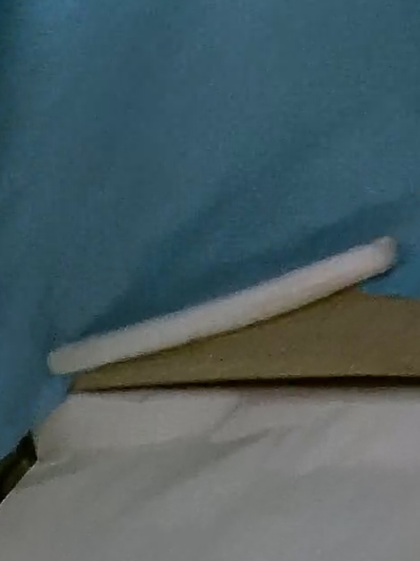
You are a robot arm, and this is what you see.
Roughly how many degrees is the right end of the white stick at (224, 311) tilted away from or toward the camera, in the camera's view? Toward the camera by 27°.
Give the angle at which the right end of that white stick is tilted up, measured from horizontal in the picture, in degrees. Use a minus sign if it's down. 18
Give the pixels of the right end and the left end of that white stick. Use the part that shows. (402, 261) and (52, 376)
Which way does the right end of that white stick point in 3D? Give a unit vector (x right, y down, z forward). x=0.85, y=-0.31, z=-0.42
